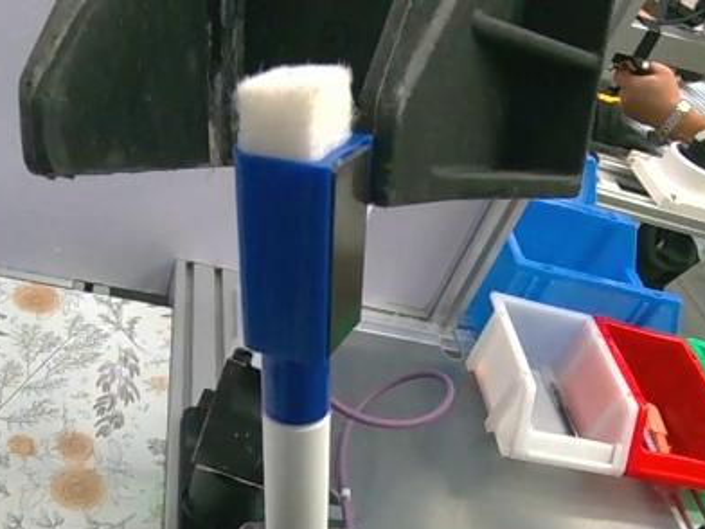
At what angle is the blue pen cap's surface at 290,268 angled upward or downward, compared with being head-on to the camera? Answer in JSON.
{"direction": "down", "degrees": 27}
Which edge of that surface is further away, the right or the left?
Left.
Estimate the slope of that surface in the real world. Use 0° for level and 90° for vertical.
86 deg.
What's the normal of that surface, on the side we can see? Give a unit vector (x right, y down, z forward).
x=-0.15, y=0.44, z=-0.89
